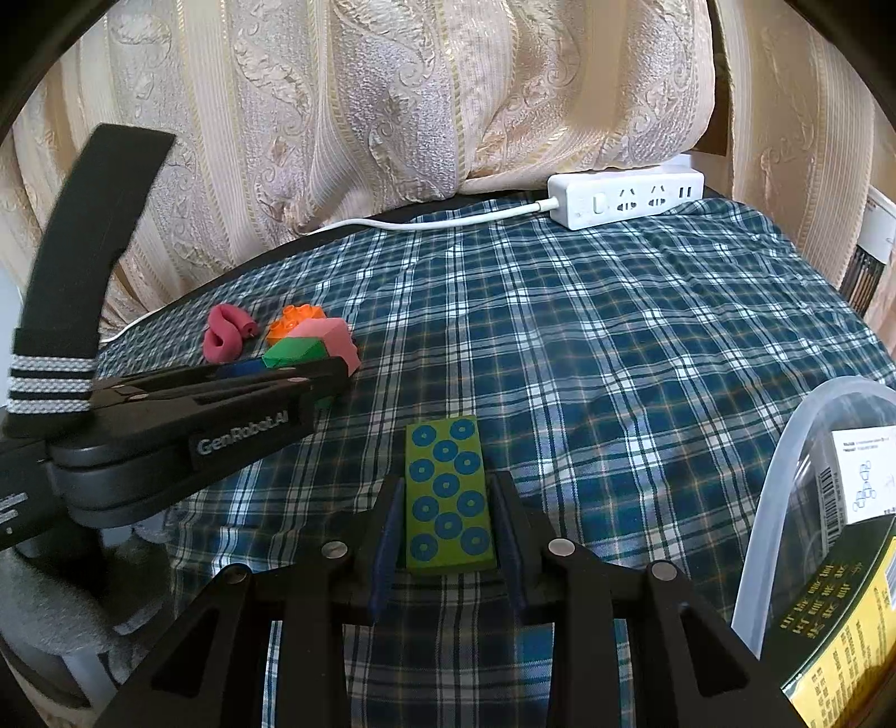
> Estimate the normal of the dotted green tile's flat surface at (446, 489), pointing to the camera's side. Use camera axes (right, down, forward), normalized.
x=-0.11, y=-0.73, z=-0.67
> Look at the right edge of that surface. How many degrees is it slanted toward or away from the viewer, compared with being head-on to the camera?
Toward the viewer by 7°.
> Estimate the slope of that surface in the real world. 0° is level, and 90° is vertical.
6°.
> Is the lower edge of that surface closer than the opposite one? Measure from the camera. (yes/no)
Yes.
